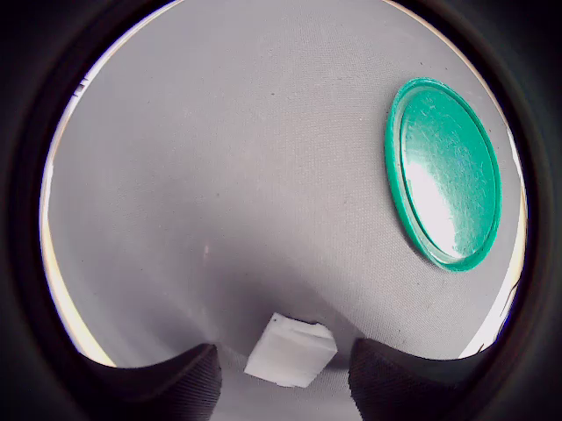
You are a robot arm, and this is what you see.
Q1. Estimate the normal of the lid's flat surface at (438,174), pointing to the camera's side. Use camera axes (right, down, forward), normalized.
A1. (-0.04, 0.01, -1.00)

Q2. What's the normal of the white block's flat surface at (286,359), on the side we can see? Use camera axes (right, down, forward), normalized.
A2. (-0.09, -0.04, -1.00)

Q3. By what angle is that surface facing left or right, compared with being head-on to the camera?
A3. 4° left

